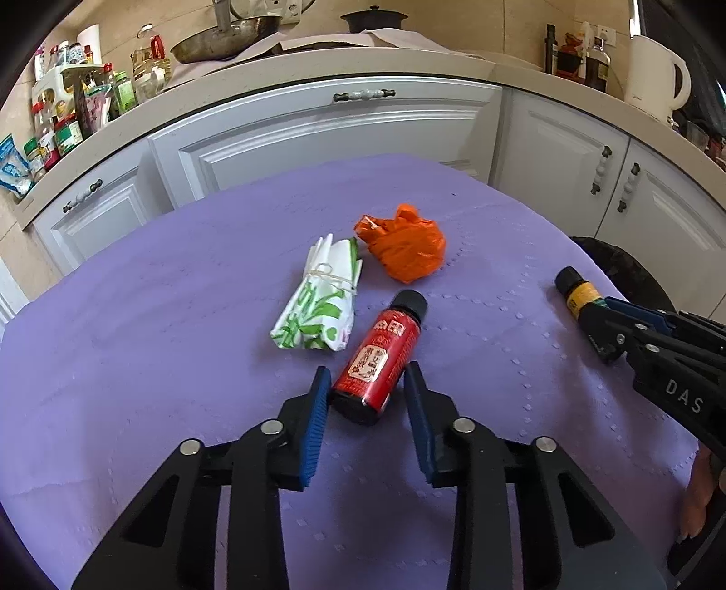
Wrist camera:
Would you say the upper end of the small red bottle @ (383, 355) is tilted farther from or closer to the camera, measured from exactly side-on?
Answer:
Farther from the camera
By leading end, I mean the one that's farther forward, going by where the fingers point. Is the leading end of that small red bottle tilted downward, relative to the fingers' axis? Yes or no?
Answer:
No
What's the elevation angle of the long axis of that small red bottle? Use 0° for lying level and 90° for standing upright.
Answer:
3°
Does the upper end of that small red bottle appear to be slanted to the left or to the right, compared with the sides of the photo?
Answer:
To the right
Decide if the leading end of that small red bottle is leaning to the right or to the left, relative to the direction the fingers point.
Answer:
To the right
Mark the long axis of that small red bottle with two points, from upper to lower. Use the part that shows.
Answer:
(415, 291) and (349, 419)
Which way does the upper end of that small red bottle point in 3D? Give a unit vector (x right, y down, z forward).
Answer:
x=0.44, y=-0.64, z=0.63
